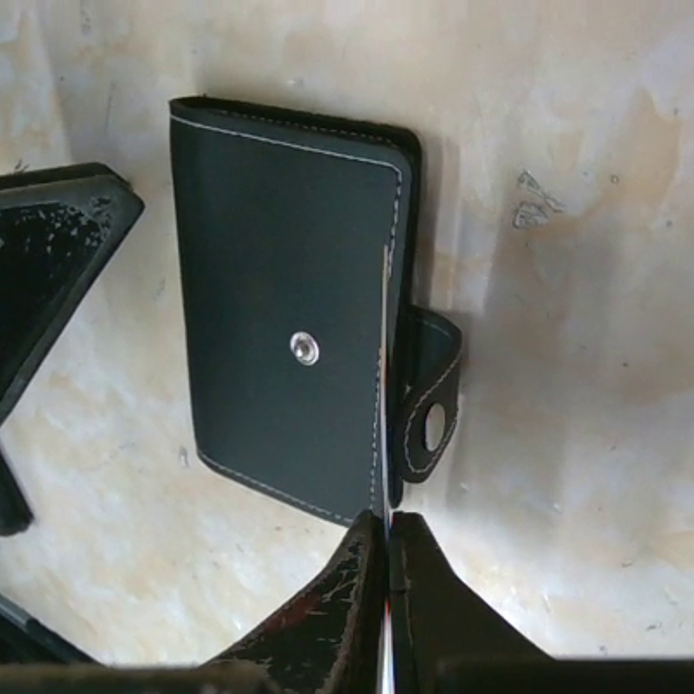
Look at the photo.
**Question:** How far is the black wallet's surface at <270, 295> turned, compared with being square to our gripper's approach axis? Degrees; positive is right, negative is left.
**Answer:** -34

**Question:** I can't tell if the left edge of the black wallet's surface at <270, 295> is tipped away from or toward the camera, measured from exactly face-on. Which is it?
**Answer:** Away

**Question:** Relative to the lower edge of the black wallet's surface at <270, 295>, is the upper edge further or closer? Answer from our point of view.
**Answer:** Closer

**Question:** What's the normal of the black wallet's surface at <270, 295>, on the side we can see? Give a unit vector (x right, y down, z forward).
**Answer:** x=-0.59, y=0.27, z=-0.76

